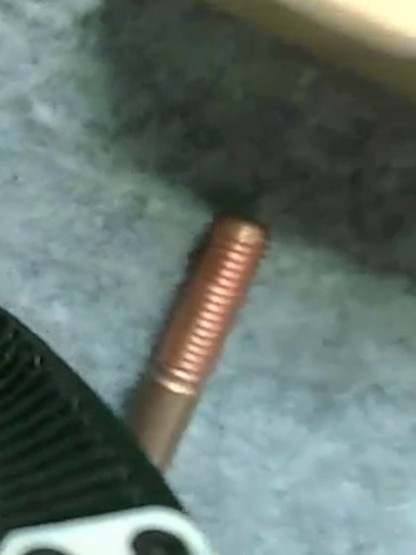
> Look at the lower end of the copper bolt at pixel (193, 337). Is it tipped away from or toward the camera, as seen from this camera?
Away from the camera.
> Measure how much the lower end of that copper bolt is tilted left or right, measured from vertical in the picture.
24° left.
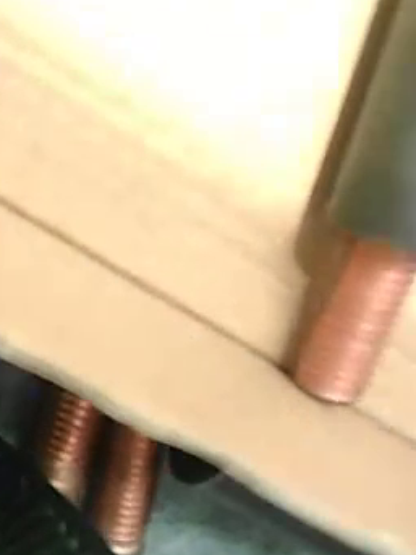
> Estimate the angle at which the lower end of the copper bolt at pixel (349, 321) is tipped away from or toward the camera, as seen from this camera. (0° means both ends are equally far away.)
11° away from the camera.
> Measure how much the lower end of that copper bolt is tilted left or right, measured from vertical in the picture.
19° left.
